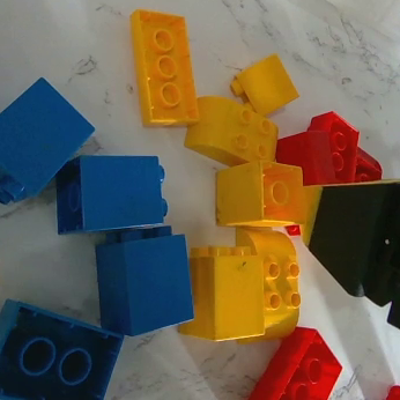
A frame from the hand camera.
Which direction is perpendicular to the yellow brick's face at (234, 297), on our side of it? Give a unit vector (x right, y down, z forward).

(0.55, -0.10, -0.83)

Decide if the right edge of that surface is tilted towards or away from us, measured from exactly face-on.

away

